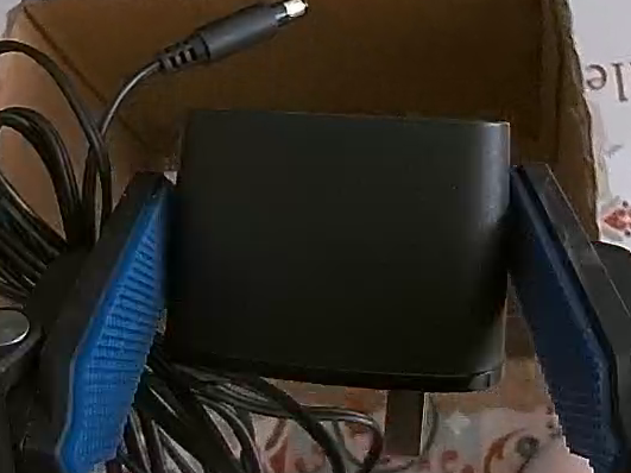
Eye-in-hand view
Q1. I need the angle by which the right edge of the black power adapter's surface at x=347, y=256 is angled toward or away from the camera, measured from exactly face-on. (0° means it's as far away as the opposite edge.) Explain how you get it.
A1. Normal (right, down, forward): x=-0.16, y=0.05, z=-0.99
Result: toward by 7 degrees

